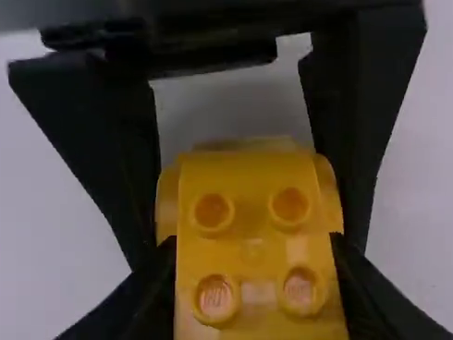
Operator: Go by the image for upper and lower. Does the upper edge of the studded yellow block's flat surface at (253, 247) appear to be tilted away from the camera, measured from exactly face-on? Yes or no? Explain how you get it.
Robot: Normal (right, down, forward): x=-0.04, y=-0.41, z=-0.91
Result: Yes
